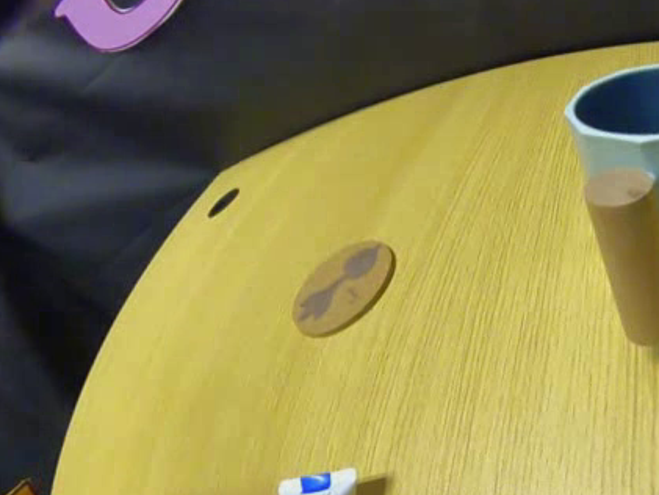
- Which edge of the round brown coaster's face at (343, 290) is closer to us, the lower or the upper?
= Lower.
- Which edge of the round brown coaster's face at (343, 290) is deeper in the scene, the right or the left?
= Left.
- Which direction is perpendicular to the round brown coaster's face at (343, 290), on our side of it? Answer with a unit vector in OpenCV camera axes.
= (-0.59, -0.66, -0.47)
